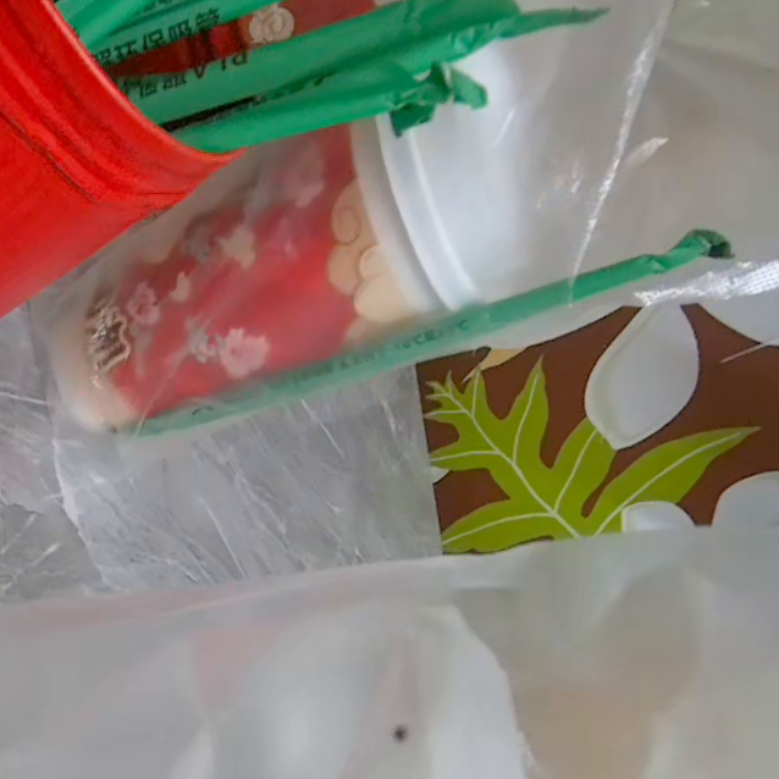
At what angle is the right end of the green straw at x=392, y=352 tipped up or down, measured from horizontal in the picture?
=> up by 19 degrees
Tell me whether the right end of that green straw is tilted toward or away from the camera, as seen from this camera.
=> toward the camera
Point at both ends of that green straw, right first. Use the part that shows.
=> x=730, y=238 and x=136, y=438
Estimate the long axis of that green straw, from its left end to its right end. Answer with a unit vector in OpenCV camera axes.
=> [0.90, -0.23, -0.36]
